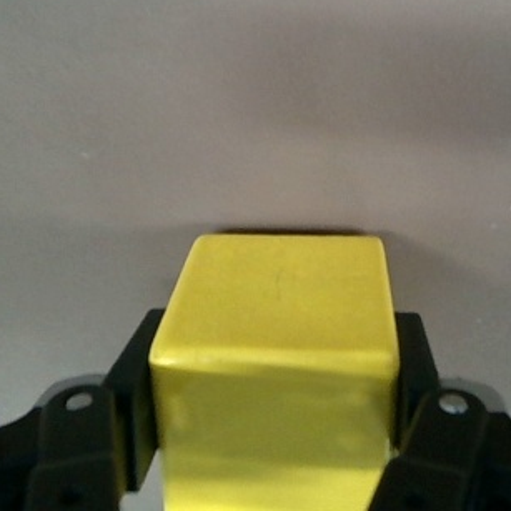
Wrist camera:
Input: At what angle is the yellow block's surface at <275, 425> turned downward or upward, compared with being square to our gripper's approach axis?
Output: 8° down
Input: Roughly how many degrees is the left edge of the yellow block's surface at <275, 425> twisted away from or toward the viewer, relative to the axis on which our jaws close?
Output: 1° away
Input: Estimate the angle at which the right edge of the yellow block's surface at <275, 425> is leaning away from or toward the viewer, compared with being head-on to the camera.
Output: 6° toward
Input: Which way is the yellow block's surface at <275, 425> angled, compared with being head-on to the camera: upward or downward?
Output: down
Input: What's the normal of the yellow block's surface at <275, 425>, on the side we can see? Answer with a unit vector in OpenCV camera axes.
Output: x=-0.11, y=0.46, z=-0.88
